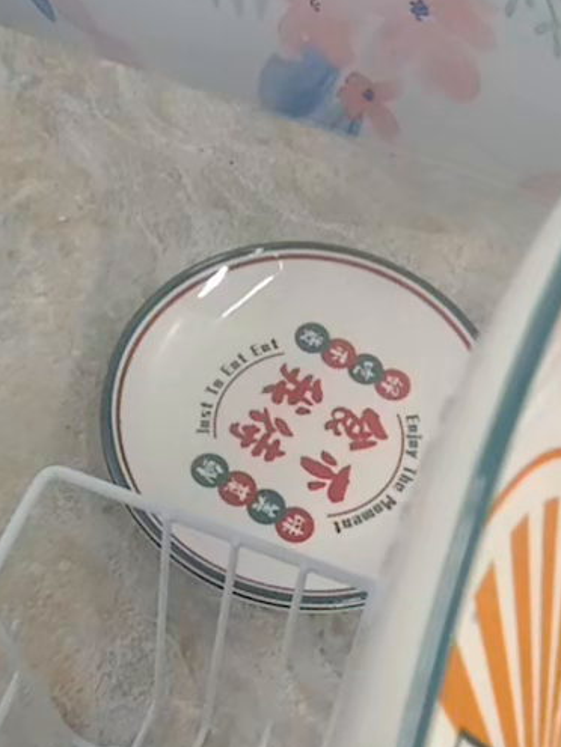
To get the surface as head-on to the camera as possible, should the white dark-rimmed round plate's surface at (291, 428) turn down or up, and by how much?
turn it down by 33 degrees

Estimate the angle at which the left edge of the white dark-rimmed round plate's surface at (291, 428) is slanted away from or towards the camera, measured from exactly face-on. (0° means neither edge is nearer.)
towards by 6 degrees

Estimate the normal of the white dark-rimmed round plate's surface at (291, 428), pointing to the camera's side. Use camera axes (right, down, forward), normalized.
[0.08, -0.58, -0.81]

